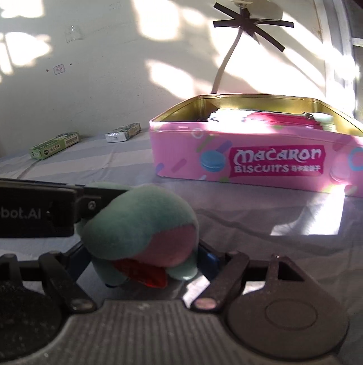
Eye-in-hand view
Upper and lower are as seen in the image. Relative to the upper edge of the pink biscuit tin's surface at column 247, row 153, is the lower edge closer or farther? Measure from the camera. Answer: farther
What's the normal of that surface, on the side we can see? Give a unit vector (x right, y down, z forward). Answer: [-0.31, 0.50, -0.81]
